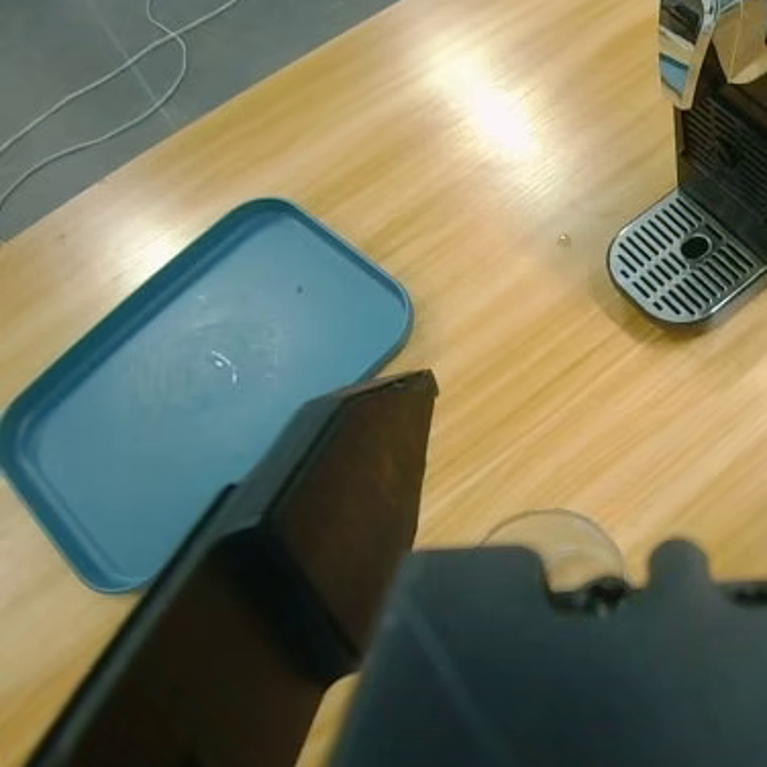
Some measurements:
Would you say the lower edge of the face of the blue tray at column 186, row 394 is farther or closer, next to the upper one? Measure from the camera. closer
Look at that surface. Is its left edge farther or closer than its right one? farther
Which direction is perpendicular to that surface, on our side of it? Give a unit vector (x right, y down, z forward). x=-0.42, y=-0.39, z=-0.82
